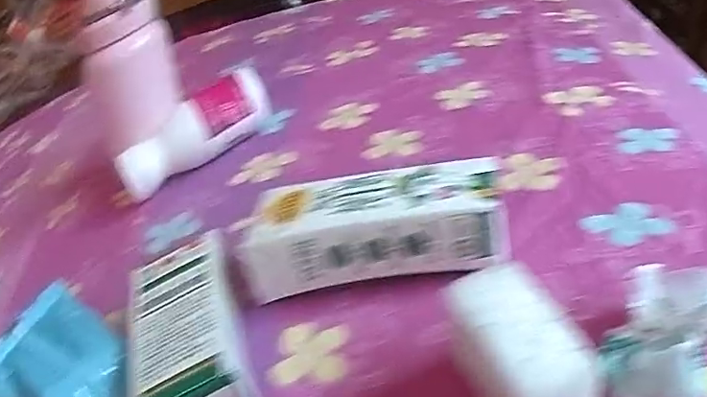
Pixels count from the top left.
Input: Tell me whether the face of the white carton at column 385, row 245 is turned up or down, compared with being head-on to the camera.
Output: Down.
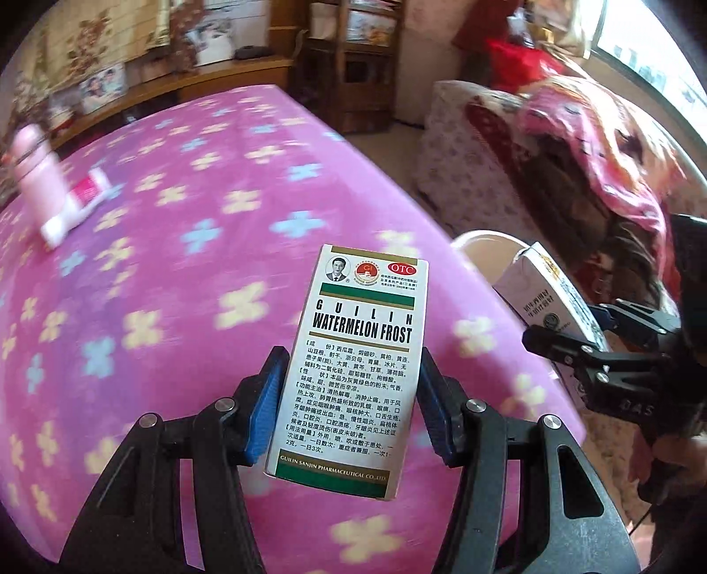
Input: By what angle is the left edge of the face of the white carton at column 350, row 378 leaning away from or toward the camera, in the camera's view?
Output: Toward the camera by 1 degree.
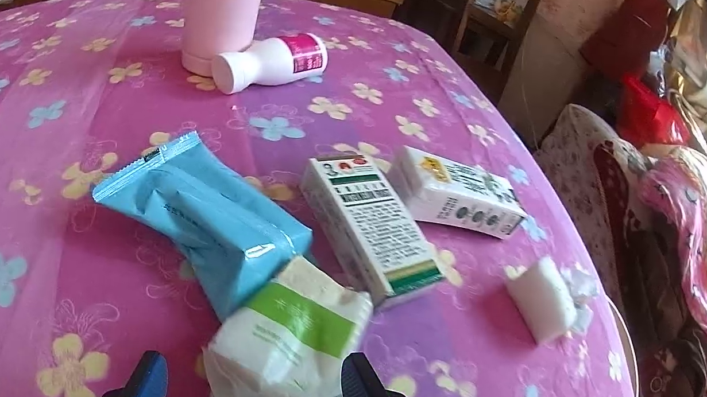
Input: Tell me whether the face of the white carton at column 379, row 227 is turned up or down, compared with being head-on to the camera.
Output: Up.
